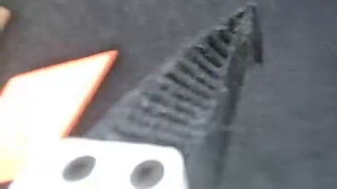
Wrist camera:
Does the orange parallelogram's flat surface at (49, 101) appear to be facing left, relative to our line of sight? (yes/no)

yes

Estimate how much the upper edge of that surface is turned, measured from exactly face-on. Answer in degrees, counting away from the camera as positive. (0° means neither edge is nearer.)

-18

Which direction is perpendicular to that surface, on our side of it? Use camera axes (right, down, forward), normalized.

(-0.21, 0.30, -0.93)

